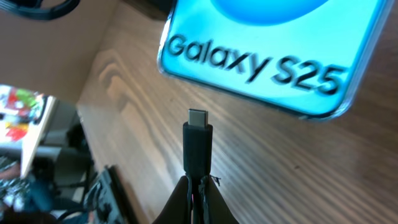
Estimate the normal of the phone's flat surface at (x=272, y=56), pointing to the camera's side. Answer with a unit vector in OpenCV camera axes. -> (-0.43, -0.01, -0.90)
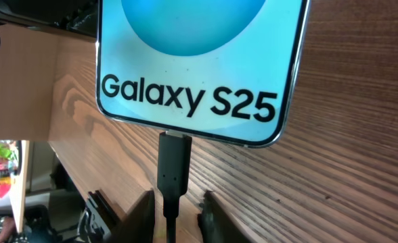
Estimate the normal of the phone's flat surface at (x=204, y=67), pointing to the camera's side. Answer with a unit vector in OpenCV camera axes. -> (-0.29, 0.15, -0.94)
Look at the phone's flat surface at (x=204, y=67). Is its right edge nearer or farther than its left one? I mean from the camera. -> Nearer.
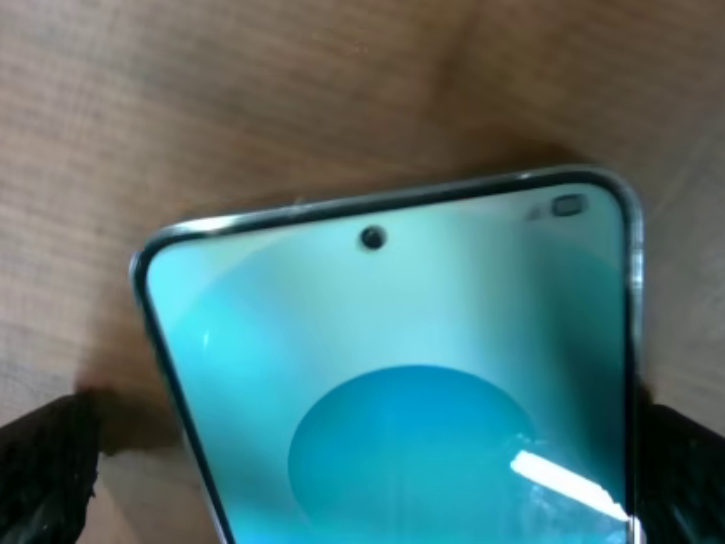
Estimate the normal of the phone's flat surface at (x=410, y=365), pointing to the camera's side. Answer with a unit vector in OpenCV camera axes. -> (-0.03, 0.34, -0.94)
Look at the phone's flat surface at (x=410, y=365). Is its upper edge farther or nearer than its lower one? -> Nearer.
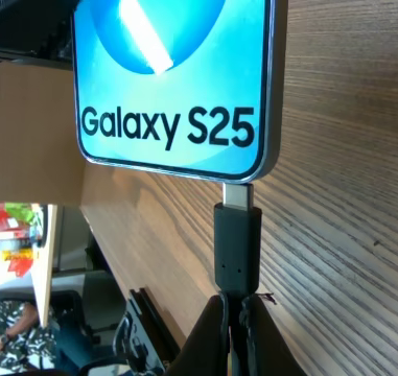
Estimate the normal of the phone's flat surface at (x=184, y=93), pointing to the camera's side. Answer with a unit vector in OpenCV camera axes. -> (-0.63, 0.15, -0.76)
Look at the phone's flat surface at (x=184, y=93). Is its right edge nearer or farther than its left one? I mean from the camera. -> Nearer.
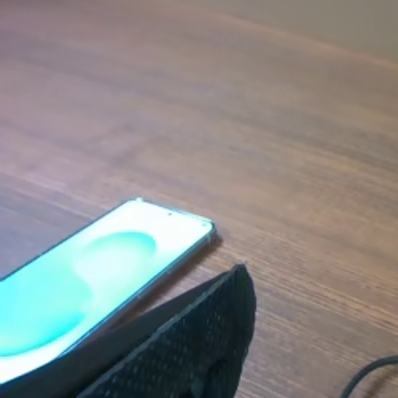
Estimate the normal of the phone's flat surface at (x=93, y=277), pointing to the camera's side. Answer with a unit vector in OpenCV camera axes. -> (-0.13, -0.79, -0.60)
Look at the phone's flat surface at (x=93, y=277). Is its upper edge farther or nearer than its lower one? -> Farther.
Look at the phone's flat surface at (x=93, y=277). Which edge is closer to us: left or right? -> The right edge.
